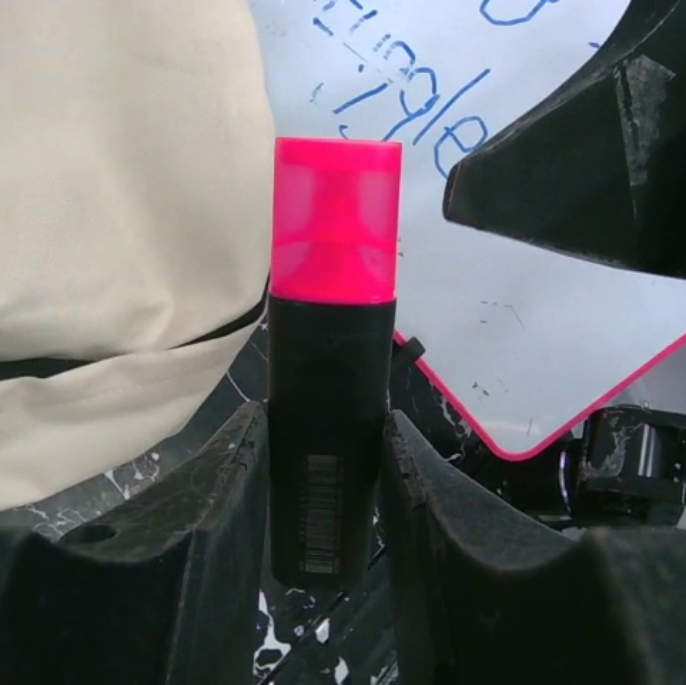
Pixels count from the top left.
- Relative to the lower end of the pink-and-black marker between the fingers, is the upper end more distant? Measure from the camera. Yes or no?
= no
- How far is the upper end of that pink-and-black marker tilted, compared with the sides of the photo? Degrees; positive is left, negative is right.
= -3
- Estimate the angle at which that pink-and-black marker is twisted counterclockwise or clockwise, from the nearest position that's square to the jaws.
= 4 deg clockwise
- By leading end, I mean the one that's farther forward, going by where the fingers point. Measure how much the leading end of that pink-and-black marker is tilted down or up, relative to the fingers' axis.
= 55 deg up
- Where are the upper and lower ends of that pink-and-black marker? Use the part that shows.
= (342, 140) and (315, 587)
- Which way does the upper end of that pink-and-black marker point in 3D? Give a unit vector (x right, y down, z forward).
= [0.06, -0.97, -0.25]
